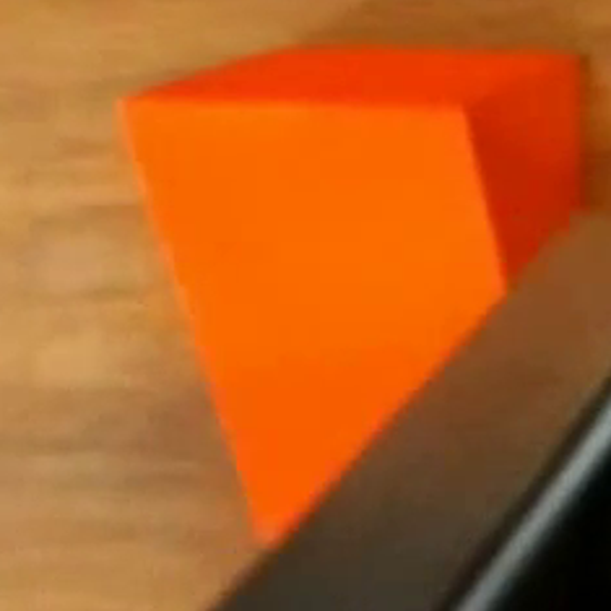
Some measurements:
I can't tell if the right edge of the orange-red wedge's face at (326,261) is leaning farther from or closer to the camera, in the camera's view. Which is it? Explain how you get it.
Normal (right, down, forward): (-0.42, 0.57, -0.70)
Result: closer
